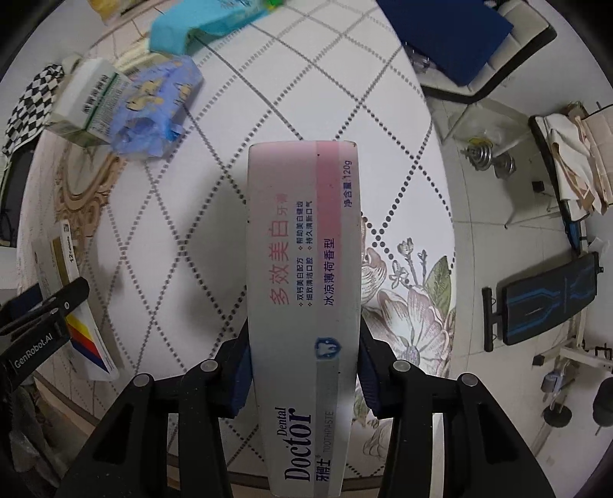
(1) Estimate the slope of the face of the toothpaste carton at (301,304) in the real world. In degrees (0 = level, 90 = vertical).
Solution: 4°
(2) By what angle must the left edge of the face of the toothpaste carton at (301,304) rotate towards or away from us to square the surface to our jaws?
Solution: turn it 3° towards us
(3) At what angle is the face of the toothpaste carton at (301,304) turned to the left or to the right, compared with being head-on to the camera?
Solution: 3° to the left
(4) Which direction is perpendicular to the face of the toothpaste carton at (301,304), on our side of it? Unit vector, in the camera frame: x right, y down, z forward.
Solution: [-0.04, 0.00, -1.00]
